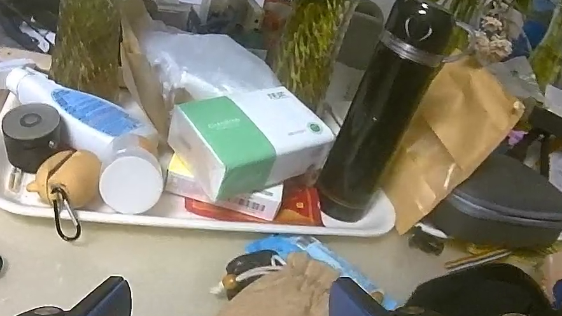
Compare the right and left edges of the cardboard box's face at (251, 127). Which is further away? The right edge
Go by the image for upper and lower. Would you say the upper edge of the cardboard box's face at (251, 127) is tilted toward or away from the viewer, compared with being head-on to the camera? Away from the viewer
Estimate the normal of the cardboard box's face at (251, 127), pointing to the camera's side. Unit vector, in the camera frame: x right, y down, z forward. x=0.29, y=-0.71, z=-0.64
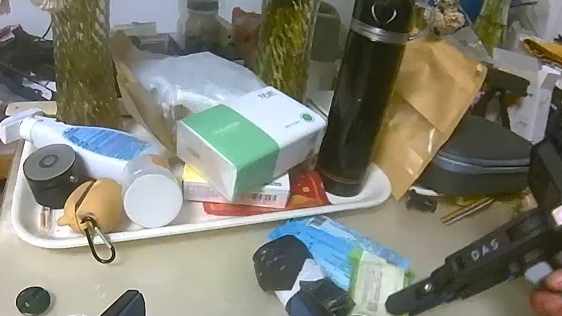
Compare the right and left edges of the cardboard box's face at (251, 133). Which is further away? The right edge
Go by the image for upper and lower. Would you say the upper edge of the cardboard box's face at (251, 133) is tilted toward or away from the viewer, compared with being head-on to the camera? Away from the viewer
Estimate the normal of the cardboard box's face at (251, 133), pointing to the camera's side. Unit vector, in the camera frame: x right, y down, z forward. x=0.20, y=-0.74, z=-0.65
